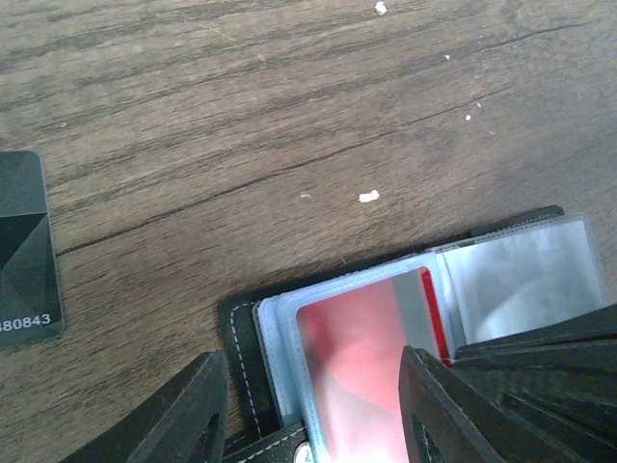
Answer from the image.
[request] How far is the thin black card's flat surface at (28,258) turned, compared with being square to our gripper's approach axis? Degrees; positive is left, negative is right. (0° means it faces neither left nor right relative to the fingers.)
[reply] -22
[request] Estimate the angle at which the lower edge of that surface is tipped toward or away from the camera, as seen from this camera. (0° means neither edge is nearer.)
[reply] Toward by 2°
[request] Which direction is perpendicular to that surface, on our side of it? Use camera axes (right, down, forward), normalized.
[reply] (0.31, -0.09, -0.94)
